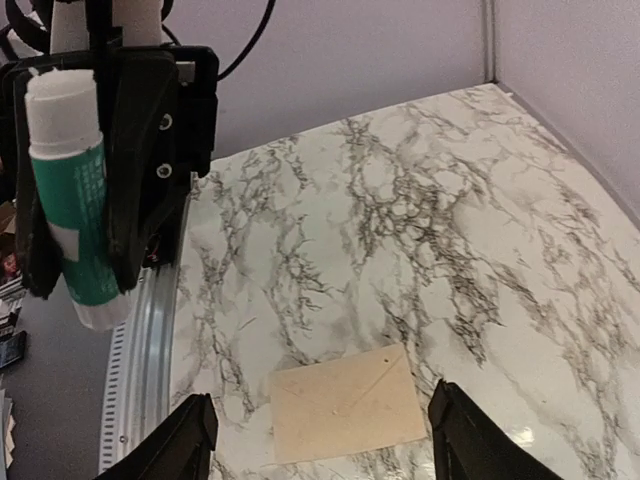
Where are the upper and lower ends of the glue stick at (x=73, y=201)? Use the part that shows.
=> (x=63, y=69) and (x=104, y=330)
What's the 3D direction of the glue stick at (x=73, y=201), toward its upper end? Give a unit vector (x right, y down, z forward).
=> (0.21, -0.82, -0.54)
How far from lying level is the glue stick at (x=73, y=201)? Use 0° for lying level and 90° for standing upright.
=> 59 degrees
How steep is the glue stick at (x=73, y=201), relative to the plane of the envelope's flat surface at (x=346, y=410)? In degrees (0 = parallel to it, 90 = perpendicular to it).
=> 59 degrees
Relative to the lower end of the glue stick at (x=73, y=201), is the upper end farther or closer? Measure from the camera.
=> closer
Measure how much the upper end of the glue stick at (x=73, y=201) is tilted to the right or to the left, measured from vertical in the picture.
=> 9 degrees to the left
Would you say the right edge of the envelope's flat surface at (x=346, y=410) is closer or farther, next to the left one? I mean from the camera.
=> closer
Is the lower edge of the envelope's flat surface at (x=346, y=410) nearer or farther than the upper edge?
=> nearer
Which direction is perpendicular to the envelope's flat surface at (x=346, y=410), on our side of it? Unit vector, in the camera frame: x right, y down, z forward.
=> (-0.24, -0.61, -0.75)
